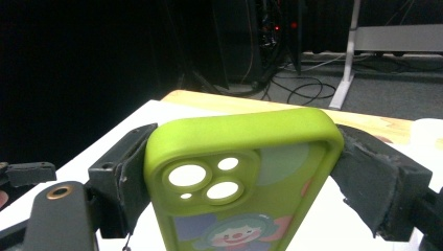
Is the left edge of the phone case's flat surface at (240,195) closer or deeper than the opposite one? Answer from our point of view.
Closer.

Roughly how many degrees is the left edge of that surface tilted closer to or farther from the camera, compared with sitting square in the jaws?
10° closer.

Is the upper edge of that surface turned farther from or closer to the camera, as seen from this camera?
Closer.

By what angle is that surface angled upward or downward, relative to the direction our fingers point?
21° down.

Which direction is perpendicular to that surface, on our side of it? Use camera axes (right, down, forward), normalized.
x=0.18, y=0.61, z=-0.77

